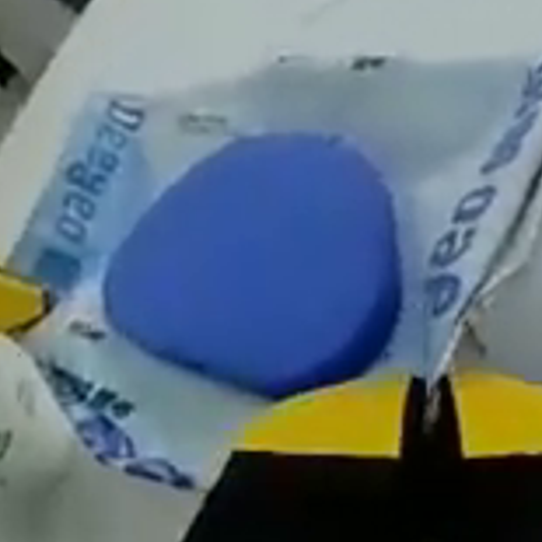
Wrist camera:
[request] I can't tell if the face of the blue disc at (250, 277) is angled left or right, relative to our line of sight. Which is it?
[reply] Left
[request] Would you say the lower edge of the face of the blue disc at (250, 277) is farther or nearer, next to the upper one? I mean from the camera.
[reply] Nearer
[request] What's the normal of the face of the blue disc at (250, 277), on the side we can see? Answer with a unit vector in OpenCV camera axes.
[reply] (-0.66, -0.38, -0.65)
